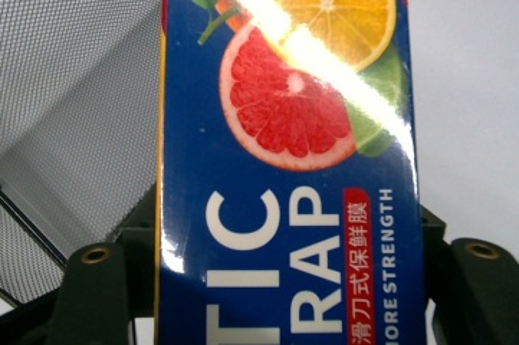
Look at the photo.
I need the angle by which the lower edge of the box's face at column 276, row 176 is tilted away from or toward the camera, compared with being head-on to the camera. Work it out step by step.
Normal (right, down, forward): [0.02, -0.11, -0.99]
Result: 6 deg toward

